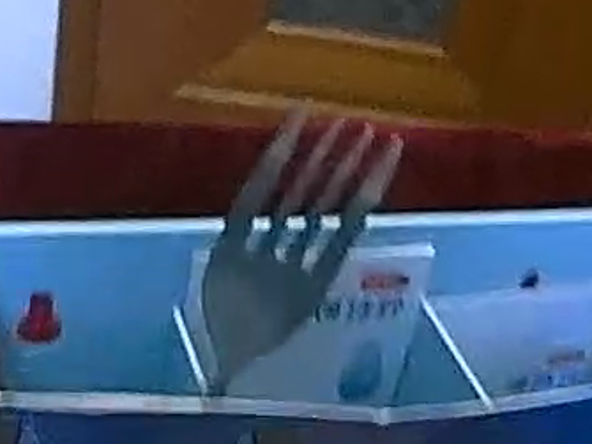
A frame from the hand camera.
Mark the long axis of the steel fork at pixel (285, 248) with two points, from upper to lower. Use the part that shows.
(366, 111) and (202, 385)
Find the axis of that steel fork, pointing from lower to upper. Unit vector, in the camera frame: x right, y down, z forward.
(0.47, -0.80, -0.37)
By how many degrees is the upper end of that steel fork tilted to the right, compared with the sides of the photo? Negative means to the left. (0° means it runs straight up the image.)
31
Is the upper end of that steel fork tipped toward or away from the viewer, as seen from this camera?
toward the viewer
